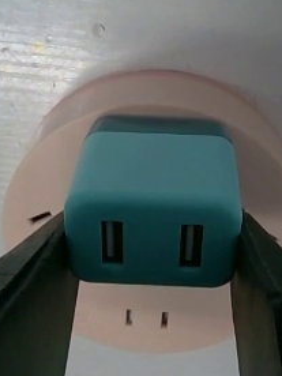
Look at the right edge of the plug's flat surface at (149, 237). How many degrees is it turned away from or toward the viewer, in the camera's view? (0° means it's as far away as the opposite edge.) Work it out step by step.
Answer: Normal (right, down, forward): (-0.07, 0.43, -0.90)
Result: 4° toward the viewer
